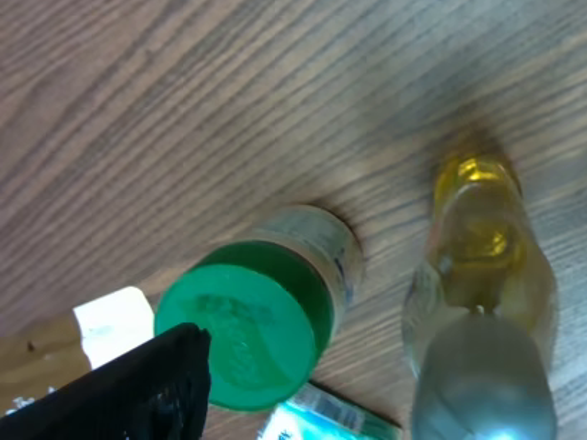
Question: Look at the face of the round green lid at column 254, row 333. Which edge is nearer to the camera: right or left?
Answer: right

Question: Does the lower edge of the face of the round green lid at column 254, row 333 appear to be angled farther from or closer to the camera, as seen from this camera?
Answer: farther

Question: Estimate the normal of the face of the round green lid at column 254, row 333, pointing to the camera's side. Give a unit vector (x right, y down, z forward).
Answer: x=-0.37, y=0.32, z=-0.87

